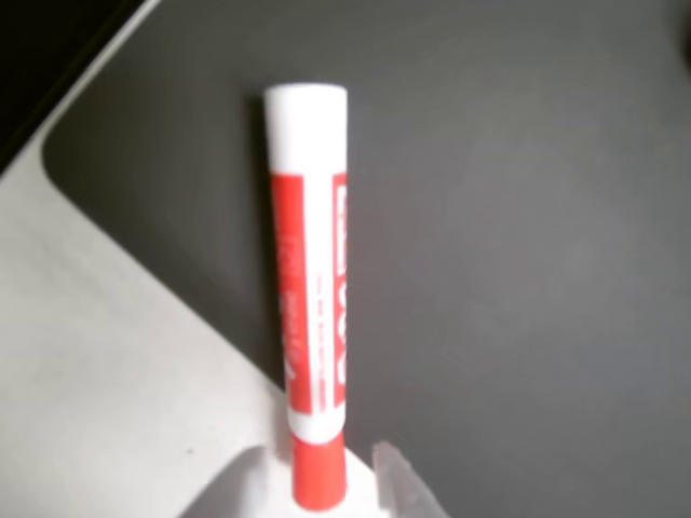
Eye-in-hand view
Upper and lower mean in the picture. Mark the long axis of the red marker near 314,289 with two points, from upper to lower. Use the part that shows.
307,83 and 321,510

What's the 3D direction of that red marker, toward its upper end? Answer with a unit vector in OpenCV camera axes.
x=0.00, y=-0.95, z=-0.30

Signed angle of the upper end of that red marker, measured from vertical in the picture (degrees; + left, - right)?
2

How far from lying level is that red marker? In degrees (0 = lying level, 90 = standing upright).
0 deg

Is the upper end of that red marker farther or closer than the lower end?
closer

